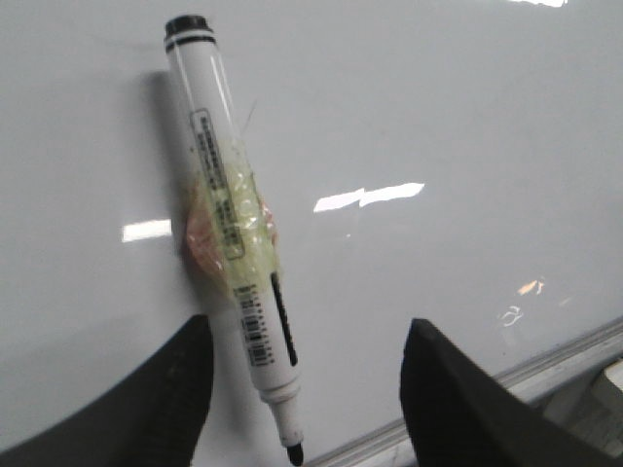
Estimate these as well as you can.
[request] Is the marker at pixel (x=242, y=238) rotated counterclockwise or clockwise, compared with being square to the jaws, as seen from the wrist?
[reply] Counterclockwise
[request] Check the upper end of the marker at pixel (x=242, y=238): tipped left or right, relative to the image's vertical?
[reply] Left
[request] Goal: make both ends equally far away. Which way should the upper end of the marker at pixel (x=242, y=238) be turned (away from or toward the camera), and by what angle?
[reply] Turn it 4° away from the camera
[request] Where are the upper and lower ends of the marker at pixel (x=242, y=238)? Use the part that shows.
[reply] (x=184, y=15) and (x=299, y=465)
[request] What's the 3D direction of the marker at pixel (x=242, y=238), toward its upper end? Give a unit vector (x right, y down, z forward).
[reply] (-0.24, -0.97, -0.08)
